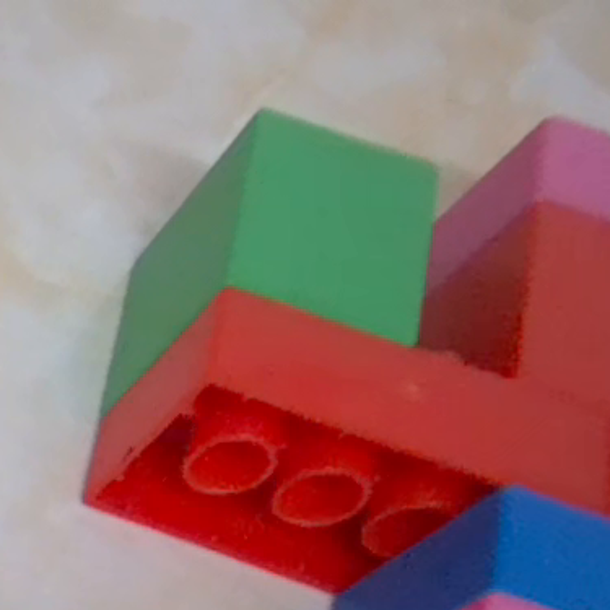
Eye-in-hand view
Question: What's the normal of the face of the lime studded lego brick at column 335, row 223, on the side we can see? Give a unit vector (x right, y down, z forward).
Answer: (0.56, -0.60, -0.57)

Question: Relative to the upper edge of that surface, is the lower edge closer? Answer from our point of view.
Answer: yes

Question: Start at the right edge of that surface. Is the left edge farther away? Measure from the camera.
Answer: no

